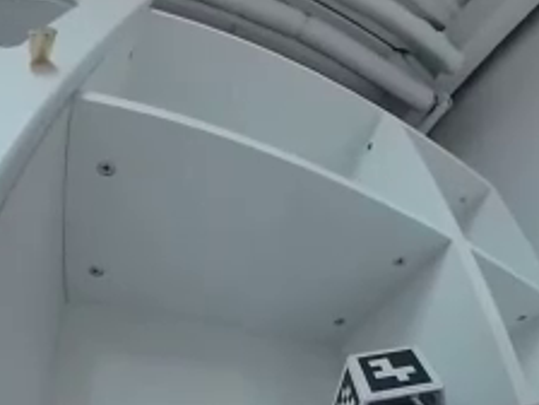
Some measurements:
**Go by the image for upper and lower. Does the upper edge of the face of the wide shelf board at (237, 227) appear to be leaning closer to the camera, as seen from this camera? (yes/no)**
Yes.

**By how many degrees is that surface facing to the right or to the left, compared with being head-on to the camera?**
2 degrees right.

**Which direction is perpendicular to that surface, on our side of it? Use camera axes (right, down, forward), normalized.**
[0.07, 0.58, -0.81]

